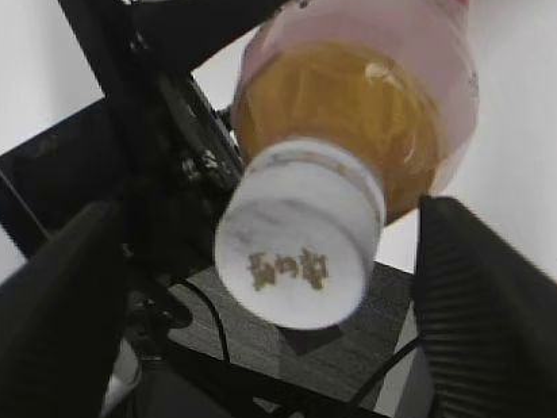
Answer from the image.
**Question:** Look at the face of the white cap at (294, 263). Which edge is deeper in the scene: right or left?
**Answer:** Left

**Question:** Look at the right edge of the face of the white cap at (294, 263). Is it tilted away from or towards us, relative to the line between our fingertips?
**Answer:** Towards

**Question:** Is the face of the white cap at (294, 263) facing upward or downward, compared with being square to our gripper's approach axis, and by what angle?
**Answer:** 8 deg up

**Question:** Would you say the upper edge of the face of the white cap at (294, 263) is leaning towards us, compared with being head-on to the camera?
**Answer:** Yes

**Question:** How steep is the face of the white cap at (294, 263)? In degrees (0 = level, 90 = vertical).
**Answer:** 20 deg

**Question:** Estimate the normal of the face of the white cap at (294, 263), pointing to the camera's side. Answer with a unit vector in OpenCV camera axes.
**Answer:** (-0.28, 0.41, -0.87)

